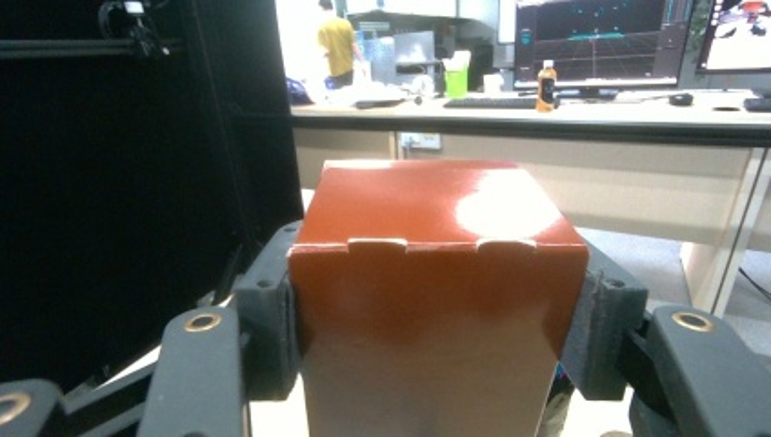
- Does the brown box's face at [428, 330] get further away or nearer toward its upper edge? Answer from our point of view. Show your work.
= Normal (right, down, forward): [0.04, 0.42, -0.91]
Result: Nearer.
